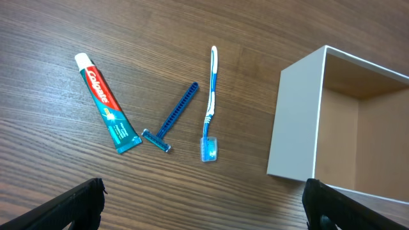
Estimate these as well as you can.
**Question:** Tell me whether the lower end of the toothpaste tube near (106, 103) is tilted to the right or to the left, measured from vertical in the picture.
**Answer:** To the right.

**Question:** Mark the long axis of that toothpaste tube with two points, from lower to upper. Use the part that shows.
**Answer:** (129, 149) and (79, 53)

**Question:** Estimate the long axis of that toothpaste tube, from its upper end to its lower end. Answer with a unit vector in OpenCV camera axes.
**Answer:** x=0.45, y=0.89, z=0.04

